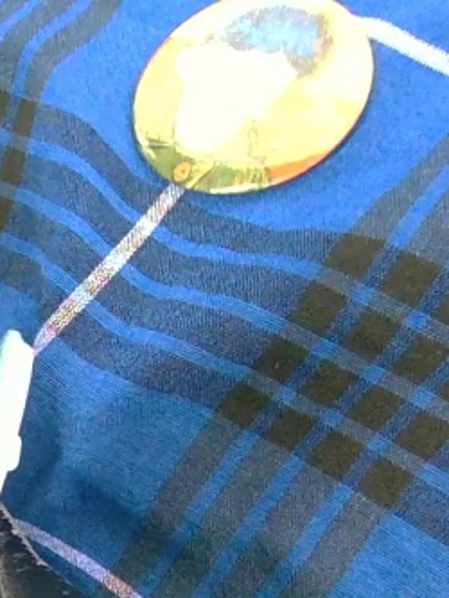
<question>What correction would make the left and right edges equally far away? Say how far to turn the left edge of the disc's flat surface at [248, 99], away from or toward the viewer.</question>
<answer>Turn it toward the viewer by 8°.</answer>
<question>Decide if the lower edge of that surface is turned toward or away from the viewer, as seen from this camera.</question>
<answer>Toward.</answer>
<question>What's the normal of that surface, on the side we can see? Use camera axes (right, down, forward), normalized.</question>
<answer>x=-0.11, y=-0.28, z=-0.95</answer>
